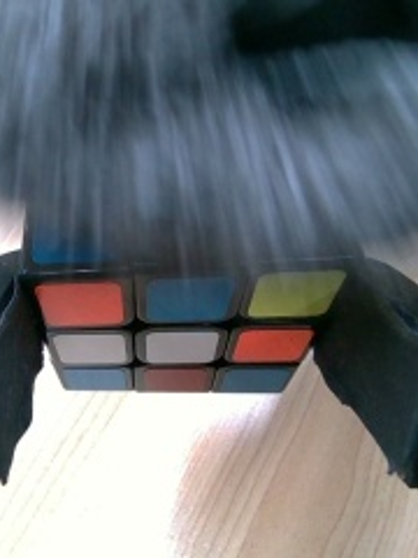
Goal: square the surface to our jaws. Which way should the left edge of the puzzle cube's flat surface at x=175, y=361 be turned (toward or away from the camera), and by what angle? Turn it away from the camera by 2°
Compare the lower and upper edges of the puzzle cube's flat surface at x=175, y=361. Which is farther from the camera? Lower
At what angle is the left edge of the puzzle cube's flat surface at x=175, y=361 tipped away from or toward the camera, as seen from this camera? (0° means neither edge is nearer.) Toward by 8°
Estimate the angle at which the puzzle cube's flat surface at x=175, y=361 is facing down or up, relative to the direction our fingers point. Down by 19°
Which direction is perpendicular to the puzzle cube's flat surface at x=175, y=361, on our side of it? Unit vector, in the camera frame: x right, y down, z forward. (0.15, 0.61, -0.78)
